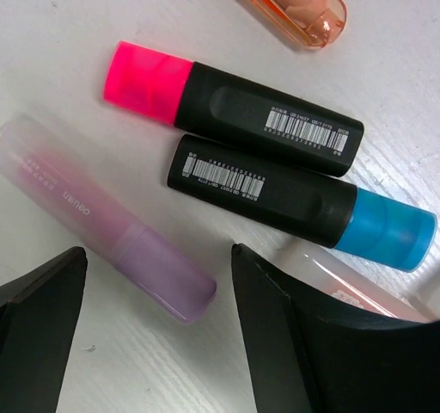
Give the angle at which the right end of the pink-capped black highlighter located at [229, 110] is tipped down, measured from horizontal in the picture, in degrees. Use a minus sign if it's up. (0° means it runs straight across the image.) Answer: 19
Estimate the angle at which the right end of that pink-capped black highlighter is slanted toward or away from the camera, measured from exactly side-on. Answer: Away by 2 degrees
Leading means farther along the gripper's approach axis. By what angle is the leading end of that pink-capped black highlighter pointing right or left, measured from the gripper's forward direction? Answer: Left by 73 degrees
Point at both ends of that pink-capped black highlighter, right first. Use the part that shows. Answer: [356, 154] and [107, 69]
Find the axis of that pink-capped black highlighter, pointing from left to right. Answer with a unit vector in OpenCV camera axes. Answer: (0.94, 0.34, 0.09)
